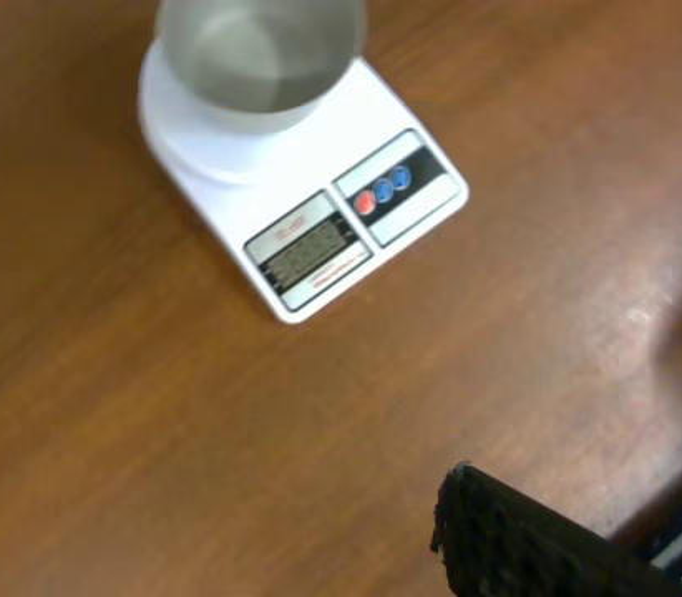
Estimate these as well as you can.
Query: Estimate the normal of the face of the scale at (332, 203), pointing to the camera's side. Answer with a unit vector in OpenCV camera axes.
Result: [0.24, -0.12, -0.96]
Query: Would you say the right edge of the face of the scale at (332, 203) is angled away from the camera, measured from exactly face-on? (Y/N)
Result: Y
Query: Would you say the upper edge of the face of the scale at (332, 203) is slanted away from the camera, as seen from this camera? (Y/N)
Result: Y
